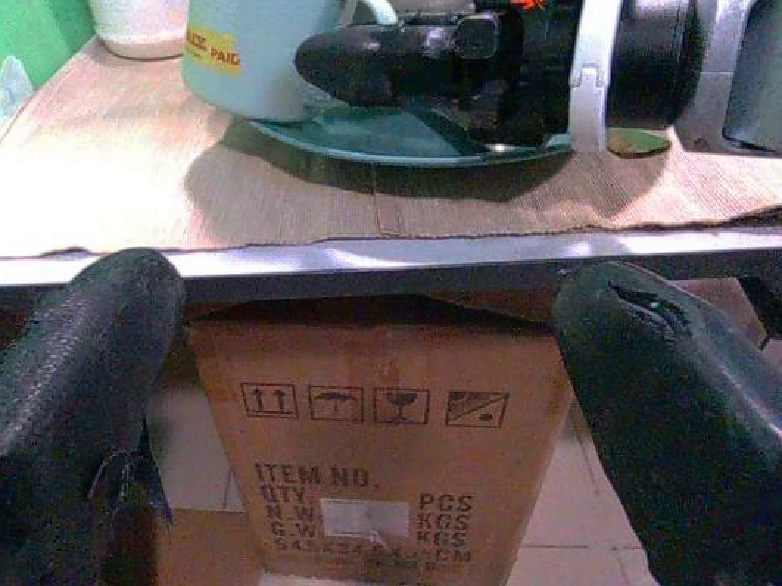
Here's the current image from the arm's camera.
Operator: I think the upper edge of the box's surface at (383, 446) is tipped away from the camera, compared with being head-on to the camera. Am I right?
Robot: No
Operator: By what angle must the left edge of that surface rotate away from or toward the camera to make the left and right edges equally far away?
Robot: Turn it 4 deg toward the camera
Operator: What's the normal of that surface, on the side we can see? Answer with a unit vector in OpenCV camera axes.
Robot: x=-0.02, y=0.73, z=-0.68
